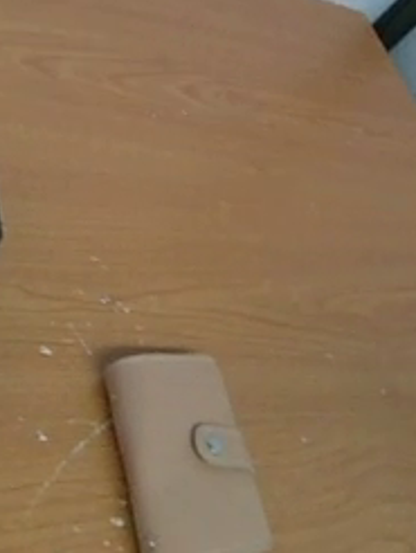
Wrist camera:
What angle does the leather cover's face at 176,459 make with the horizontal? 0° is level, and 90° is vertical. 1°
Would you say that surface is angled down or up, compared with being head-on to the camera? Up
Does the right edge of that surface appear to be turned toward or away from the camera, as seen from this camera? Away
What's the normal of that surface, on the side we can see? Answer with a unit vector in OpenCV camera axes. (0.57, -0.49, -0.66)
